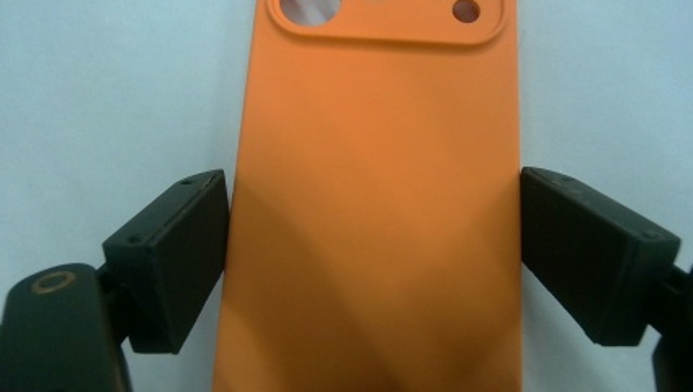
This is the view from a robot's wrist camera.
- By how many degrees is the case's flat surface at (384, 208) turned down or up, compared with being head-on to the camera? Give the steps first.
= Normal (right, down, forward): x=-0.02, y=-0.15, z=-0.99
Result: 7 degrees up
